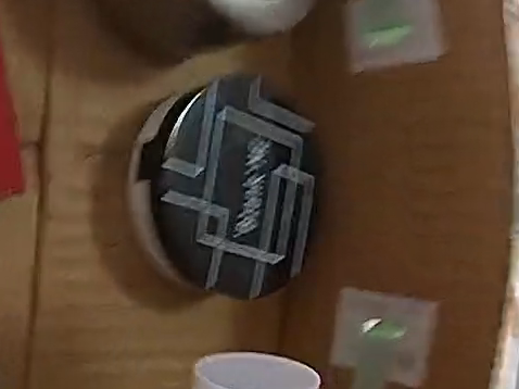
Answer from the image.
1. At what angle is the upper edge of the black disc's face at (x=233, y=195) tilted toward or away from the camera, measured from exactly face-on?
0 deg
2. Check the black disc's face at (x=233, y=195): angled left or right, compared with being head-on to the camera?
right
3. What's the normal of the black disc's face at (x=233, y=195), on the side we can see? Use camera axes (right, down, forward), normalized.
[0.66, 0.00, -0.75]
